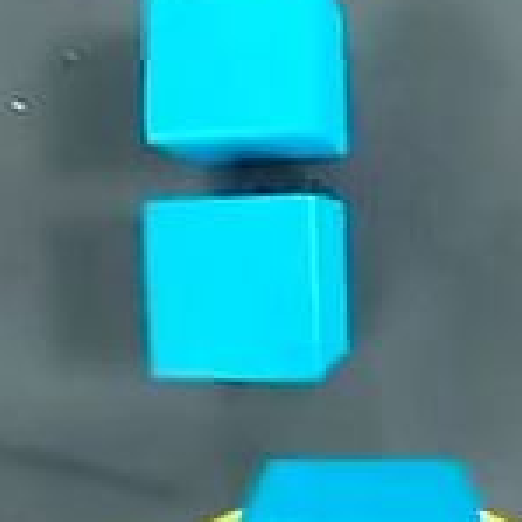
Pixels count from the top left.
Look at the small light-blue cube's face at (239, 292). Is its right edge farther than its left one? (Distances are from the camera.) No.
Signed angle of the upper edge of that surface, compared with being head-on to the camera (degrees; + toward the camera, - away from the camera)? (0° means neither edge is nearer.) 4
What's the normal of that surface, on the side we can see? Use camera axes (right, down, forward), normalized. x=-0.26, y=0.03, z=-0.97
